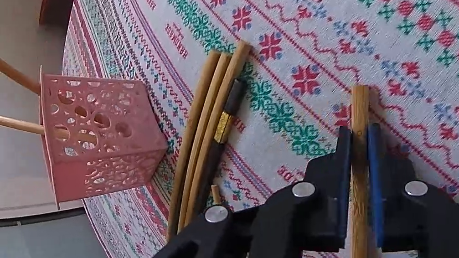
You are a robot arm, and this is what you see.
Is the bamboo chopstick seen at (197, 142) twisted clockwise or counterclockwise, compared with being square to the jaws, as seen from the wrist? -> Clockwise.
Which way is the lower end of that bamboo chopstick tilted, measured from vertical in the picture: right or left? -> Left.
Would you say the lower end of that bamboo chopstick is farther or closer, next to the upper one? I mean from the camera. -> Farther.
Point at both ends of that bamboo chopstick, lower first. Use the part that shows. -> (179, 232) and (226, 53)
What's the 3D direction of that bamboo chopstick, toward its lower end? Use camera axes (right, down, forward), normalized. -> [-0.31, 0.83, 0.46]
